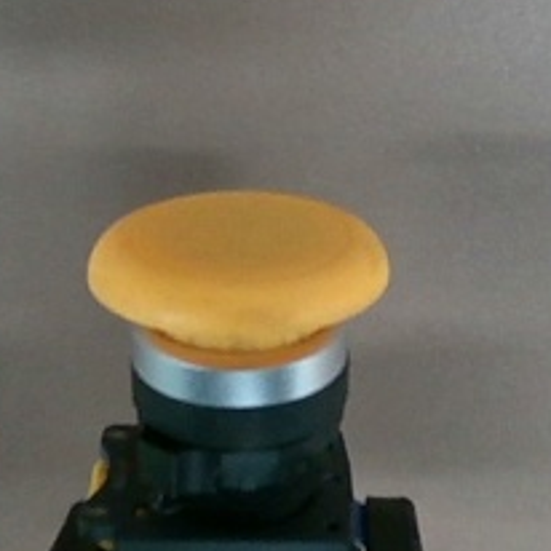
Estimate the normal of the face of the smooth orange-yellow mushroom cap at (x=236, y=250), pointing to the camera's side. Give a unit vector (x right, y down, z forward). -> x=0.00, y=-0.85, z=-0.52
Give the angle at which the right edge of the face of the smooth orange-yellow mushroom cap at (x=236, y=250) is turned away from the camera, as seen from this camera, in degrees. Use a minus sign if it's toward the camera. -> -2
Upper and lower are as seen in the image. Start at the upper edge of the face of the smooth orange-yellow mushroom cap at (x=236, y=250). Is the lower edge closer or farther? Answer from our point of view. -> closer
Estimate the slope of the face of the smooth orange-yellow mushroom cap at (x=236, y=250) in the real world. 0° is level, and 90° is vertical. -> 77°
